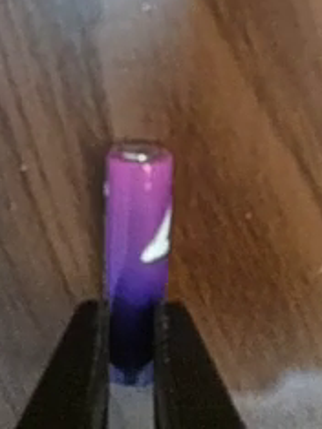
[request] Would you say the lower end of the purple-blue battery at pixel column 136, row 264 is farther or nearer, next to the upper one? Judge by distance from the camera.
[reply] farther
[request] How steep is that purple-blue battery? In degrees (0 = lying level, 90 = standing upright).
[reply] 2°
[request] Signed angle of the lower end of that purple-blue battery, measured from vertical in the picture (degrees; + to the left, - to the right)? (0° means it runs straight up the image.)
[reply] 3
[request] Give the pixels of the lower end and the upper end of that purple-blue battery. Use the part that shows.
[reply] column 129, row 384 and column 142, row 144
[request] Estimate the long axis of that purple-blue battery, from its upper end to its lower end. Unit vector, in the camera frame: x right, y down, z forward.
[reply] [-0.05, 0.93, 0.37]
